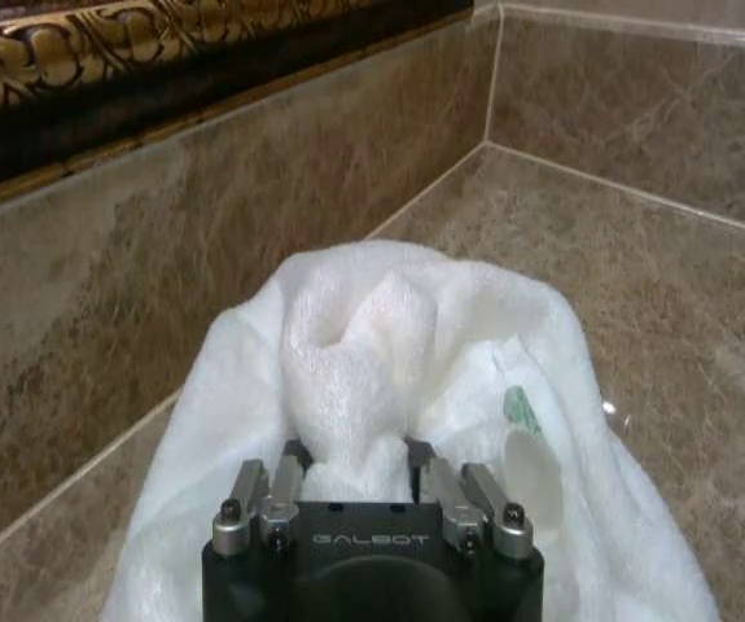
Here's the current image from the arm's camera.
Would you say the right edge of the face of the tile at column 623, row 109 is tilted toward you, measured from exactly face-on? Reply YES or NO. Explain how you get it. Normal (right, down, forward): x=-0.58, y=0.42, z=-0.70
Result: YES
